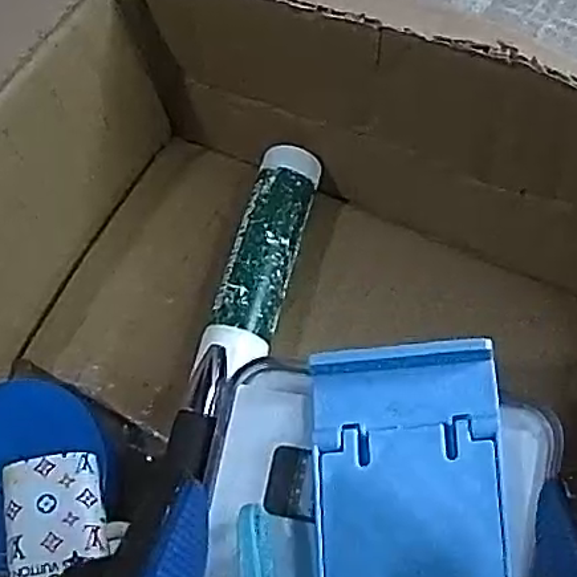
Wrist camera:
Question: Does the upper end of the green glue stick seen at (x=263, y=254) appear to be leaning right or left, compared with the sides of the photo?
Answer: Right.

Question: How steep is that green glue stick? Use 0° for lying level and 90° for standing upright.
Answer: 0 deg.

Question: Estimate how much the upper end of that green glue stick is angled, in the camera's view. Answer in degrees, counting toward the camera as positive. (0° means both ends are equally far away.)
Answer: -26

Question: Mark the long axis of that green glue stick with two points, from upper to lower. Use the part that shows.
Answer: (x=300, y=148) and (x=228, y=360)

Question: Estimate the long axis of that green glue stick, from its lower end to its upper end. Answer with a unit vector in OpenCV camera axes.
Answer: (0.27, -0.88, 0.40)

